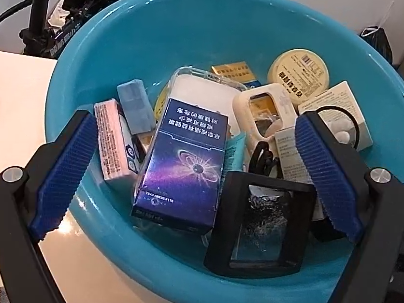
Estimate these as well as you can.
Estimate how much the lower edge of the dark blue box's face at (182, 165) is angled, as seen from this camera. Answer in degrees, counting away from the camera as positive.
-31
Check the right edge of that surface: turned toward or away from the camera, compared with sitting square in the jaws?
Away from the camera
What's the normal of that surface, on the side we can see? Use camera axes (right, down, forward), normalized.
(0.23, -0.55, -0.80)
